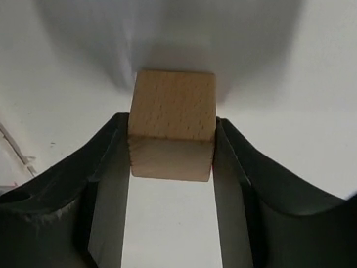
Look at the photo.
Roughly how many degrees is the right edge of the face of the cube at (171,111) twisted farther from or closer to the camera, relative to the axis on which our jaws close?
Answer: farther by 1 degree
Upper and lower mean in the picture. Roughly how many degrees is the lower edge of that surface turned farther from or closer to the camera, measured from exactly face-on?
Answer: closer by 32 degrees
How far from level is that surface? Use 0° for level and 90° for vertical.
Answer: 86 degrees
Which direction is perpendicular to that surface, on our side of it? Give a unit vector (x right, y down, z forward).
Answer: [0.03, -0.48, -0.88]
